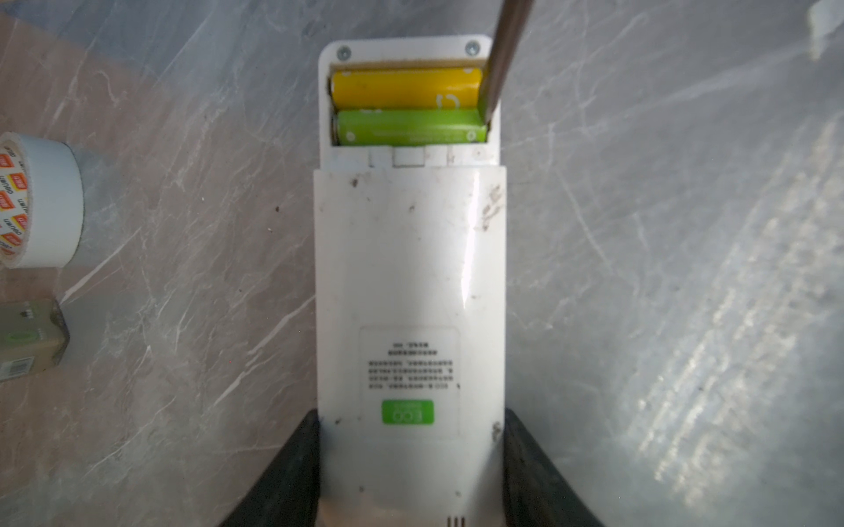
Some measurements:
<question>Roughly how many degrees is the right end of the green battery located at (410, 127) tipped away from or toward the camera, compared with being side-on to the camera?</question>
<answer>Toward the camera by 4 degrees.</answer>
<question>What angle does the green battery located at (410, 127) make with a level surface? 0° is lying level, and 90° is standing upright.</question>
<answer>20 degrees.</answer>
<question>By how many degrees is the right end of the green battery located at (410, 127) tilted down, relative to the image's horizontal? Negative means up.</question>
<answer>0</answer>
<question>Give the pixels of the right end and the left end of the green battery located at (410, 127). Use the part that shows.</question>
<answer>(487, 127) and (334, 127)</answer>
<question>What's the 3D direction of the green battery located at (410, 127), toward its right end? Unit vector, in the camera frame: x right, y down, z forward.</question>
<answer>x=1.00, y=0.03, z=-0.03</answer>
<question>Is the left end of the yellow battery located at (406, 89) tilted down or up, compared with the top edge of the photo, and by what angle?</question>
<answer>Down by 1 degree.</answer>
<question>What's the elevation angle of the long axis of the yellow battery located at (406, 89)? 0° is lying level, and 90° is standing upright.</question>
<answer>19 degrees.</answer>
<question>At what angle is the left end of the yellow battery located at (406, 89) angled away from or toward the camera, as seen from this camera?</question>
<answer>Away from the camera by 6 degrees.</answer>
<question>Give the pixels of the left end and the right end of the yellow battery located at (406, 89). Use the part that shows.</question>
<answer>(331, 91) and (481, 88)</answer>
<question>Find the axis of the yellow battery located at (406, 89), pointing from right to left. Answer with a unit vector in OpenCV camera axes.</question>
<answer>x=-1.00, y=-0.03, z=0.05</answer>
